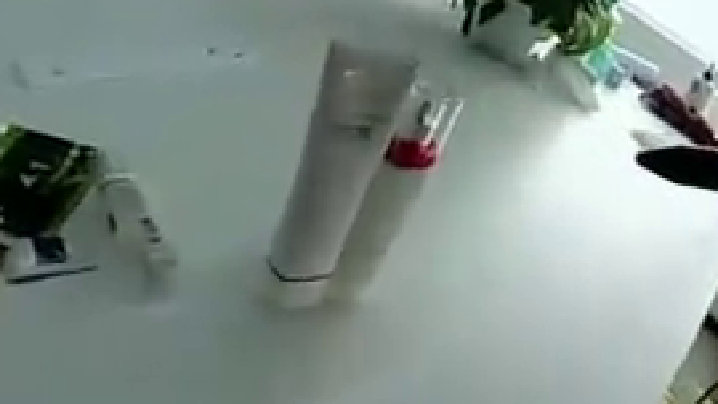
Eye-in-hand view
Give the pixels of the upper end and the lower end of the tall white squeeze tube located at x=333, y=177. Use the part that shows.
x=383, y=48 and x=281, y=305

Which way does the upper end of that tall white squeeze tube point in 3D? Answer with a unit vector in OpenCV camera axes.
x=0.35, y=-0.79, z=-0.50

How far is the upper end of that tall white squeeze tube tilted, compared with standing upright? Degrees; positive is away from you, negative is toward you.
3

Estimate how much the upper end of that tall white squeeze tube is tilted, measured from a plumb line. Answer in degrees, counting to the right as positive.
0

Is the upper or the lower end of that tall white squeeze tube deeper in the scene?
Lower.

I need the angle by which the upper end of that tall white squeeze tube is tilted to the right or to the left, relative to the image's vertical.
22 deg right.

